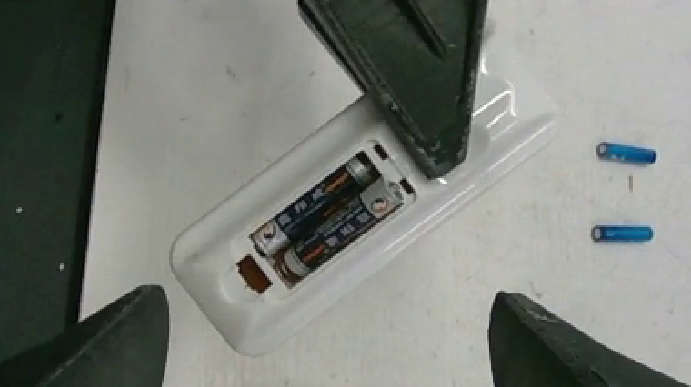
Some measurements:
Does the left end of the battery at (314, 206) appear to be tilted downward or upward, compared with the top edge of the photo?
Down.
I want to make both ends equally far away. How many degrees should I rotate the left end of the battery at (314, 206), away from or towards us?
Turn it 3° towards us.
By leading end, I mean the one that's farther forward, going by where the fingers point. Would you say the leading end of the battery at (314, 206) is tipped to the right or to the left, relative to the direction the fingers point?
Right.
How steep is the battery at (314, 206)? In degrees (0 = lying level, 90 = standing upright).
25°.
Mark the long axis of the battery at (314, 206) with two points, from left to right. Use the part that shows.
(257, 249) and (370, 163)
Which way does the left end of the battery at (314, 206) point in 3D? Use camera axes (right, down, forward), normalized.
[-0.79, 0.61, 0.00]
